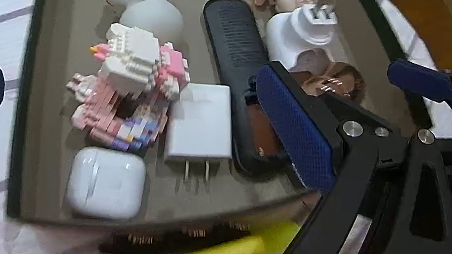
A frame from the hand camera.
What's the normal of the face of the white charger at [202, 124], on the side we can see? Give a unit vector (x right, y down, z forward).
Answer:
x=0.31, y=-0.27, z=-0.91
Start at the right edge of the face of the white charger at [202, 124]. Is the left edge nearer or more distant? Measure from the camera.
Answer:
Nearer.
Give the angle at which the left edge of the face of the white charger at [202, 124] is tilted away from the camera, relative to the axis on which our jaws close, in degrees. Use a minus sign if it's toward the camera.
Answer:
-1
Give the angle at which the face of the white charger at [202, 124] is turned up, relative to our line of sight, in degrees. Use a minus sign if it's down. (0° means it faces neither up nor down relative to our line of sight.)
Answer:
16
